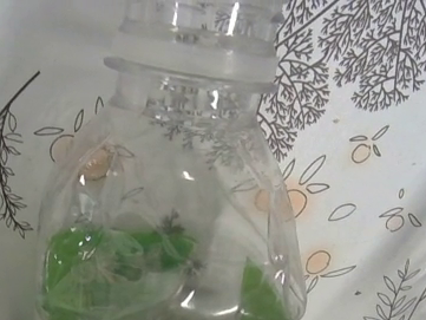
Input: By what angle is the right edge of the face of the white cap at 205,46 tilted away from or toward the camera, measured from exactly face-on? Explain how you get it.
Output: Normal (right, down, forward): (0.27, 0.28, -0.92)
Result: Away by 15°
